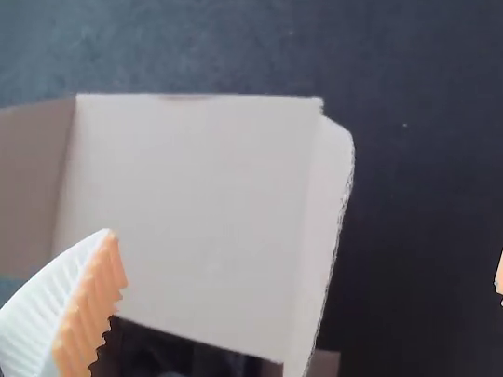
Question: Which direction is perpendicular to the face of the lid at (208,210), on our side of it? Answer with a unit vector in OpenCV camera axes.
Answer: (-0.38, -0.21, -0.90)

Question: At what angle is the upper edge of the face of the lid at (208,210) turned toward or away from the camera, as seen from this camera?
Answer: away by 11°

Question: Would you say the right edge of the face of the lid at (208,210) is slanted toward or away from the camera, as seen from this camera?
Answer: toward

